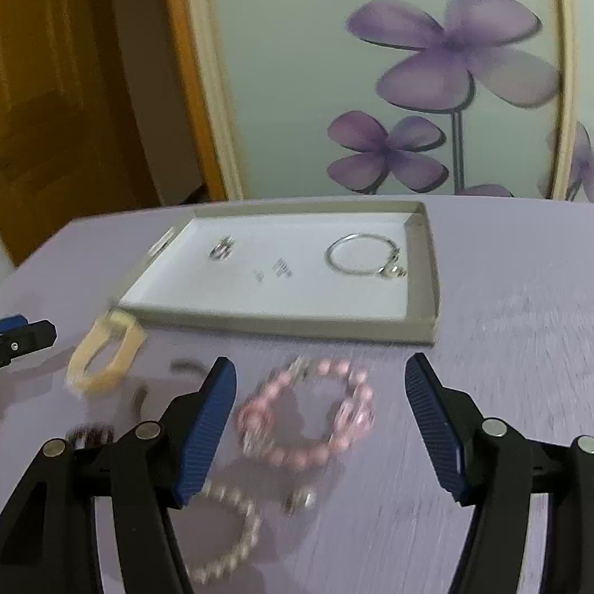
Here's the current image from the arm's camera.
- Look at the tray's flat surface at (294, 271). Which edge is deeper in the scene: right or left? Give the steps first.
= Normal (right, down, forward): (-0.17, -0.75, -0.64)
Result: left
